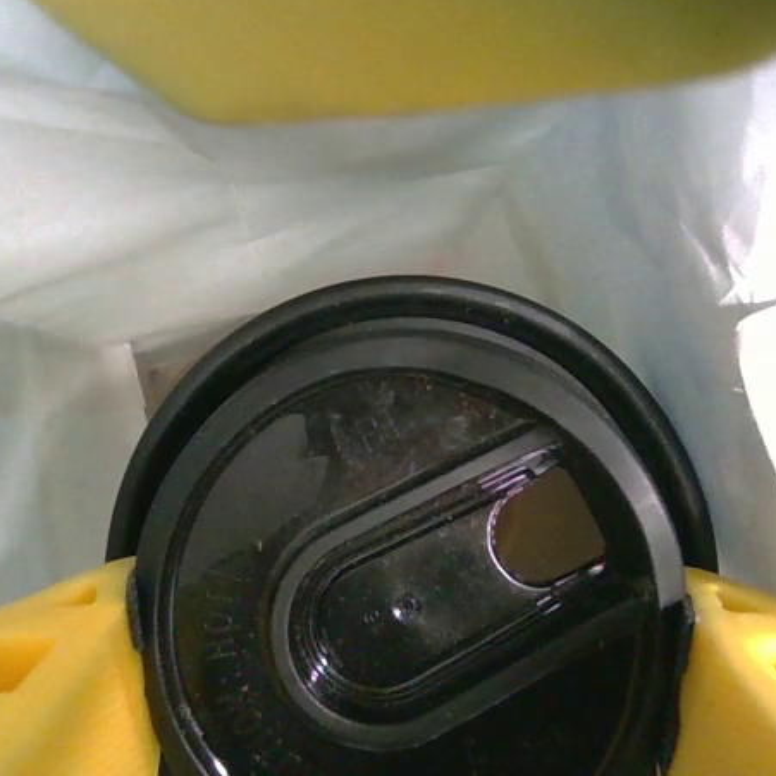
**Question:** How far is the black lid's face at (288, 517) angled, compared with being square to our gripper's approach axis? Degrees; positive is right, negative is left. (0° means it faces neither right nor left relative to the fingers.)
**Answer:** 1

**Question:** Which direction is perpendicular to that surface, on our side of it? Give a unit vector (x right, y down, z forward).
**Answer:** [-0.02, -0.09, -1.00]

